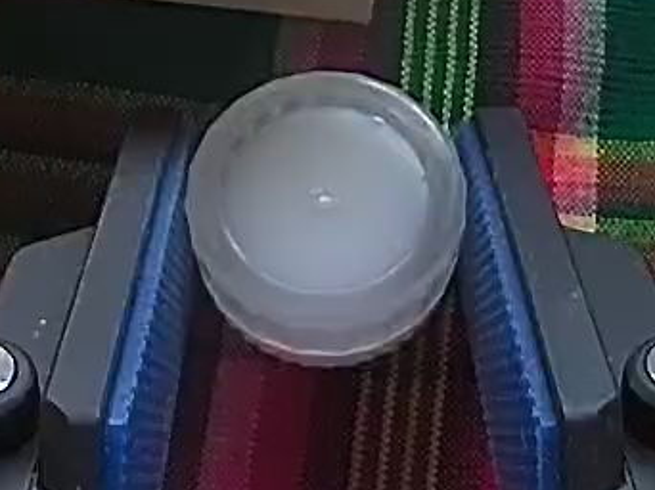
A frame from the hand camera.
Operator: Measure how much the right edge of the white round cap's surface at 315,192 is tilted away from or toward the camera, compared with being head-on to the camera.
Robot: Toward by 2 deg
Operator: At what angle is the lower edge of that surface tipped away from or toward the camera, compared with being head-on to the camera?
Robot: Toward by 18 deg
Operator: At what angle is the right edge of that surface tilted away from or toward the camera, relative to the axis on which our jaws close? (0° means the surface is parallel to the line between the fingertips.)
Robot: Toward by 2 deg
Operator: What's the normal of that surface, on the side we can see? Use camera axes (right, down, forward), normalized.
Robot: (-0.02, -0.27, -0.96)
